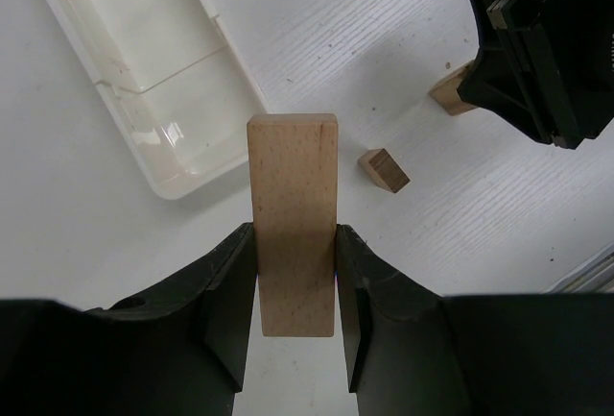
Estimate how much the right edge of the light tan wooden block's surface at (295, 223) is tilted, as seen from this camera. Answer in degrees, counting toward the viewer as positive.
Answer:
4
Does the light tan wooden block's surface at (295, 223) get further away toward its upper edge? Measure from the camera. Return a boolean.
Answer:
False
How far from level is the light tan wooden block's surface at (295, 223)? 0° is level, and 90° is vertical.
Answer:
16°
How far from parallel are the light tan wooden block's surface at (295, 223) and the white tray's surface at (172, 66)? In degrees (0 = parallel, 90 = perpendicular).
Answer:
17°
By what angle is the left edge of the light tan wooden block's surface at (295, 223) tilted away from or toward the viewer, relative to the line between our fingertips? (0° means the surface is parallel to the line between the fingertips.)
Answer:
1° away from the viewer
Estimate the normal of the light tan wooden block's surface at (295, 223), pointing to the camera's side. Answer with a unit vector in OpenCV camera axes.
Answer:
x=-0.03, y=0.41, z=-0.91
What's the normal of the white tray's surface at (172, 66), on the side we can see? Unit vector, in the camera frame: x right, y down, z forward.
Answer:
x=0.02, y=0.13, z=-0.99
